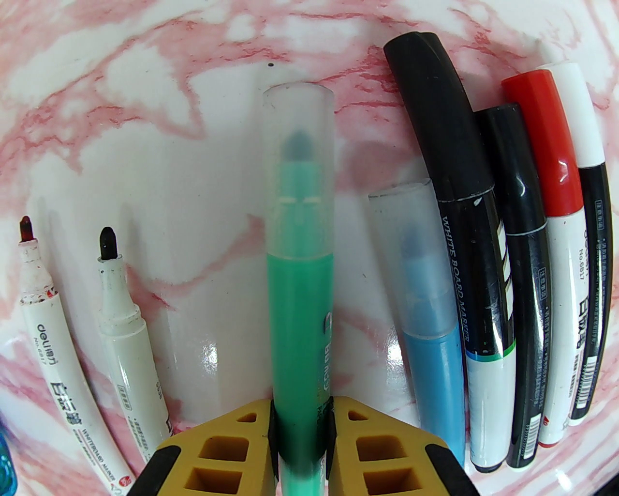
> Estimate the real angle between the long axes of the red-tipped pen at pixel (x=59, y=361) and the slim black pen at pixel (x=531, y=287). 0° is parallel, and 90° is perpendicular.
17 degrees
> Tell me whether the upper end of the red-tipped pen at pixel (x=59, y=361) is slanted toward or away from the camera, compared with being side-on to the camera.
toward the camera
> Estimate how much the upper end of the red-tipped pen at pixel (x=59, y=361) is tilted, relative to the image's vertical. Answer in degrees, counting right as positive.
-20
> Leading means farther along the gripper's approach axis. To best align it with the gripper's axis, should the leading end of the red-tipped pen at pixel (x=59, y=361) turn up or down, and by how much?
turn it 74 degrees down
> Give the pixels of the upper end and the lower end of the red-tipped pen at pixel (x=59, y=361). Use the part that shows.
(x=26, y=216) and (x=128, y=493)
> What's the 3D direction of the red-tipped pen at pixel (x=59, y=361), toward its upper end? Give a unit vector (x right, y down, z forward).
(-0.06, -0.98, -0.19)
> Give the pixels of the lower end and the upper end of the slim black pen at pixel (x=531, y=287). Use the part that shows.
(x=516, y=468) and (x=495, y=106)
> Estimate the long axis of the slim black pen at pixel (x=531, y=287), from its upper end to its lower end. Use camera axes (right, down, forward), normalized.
(0.35, 0.91, 0.23)
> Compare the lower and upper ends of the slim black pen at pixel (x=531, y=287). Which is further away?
the lower end
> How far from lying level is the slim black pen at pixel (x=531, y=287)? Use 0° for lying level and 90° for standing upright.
0 degrees
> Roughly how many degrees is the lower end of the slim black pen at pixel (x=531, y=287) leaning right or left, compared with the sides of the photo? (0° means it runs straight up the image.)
3 degrees right
